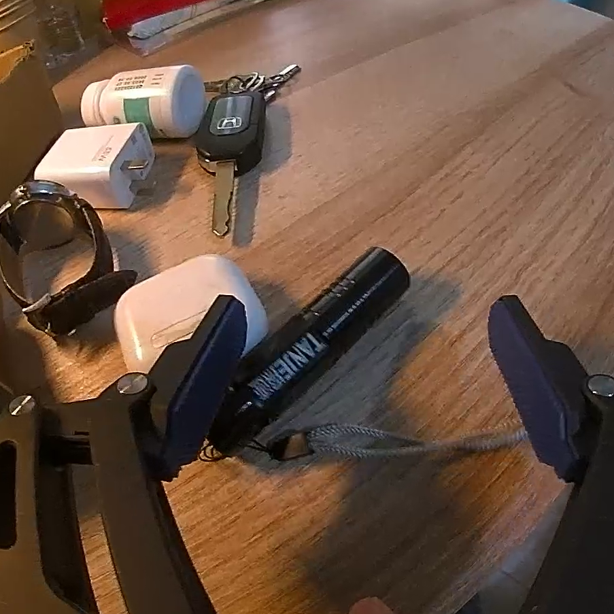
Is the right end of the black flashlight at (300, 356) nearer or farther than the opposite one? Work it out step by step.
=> Ends: right (397, 256); left (201, 450)
Axis, left to right (right, down, forward): x=0.68, y=-0.66, z=0.33
Result: farther
